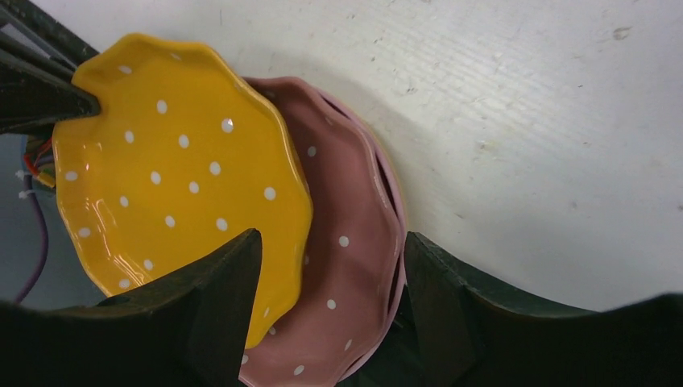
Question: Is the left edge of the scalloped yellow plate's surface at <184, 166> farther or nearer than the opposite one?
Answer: Farther

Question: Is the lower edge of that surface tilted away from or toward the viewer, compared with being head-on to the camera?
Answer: Away

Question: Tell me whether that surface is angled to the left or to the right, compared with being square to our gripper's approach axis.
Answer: Left

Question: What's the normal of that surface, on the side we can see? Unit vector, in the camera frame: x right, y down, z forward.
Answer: (-0.35, 0.23, -0.91)

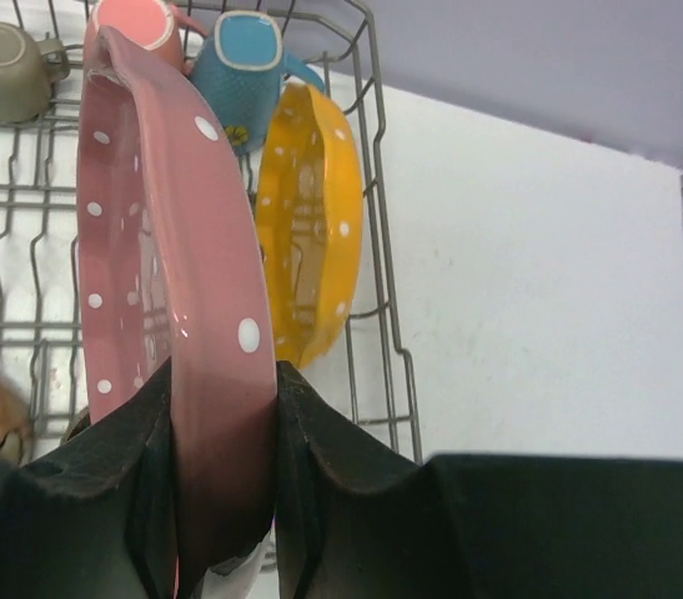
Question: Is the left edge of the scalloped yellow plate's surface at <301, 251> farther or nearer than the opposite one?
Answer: Farther

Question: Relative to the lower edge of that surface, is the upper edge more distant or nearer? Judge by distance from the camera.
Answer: More distant

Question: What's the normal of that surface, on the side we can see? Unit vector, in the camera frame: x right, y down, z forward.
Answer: (-0.93, -0.11, -0.35)

